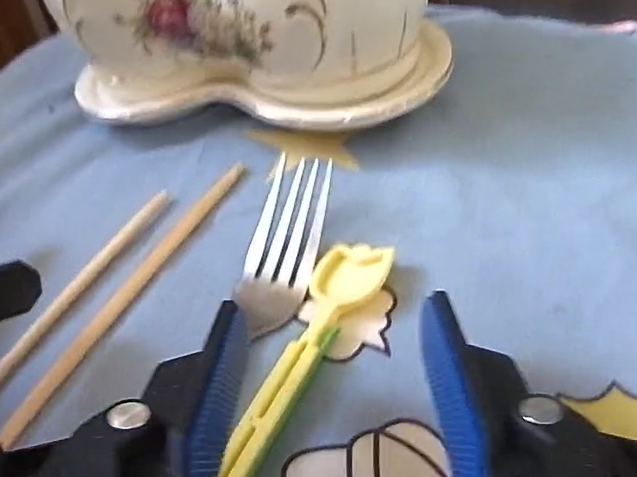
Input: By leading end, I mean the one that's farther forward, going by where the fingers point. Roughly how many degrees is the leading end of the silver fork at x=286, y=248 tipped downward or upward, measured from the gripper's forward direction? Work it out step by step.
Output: Ends: upper x=319, y=157; lower x=253, y=339
Axis, lower to upper (right, down, forward): [0.25, -0.76, 0.60]
Fingers: [0.03, -0.36, 0.93]
Result: upward by 31 degrees
